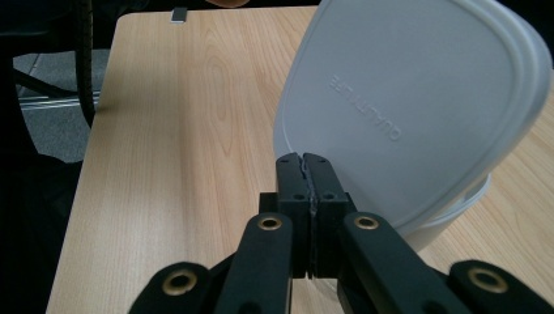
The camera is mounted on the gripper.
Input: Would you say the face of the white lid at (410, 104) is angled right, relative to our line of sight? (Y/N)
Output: N
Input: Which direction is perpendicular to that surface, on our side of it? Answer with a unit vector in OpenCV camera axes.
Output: (-0.78, 0.05, -0.62)
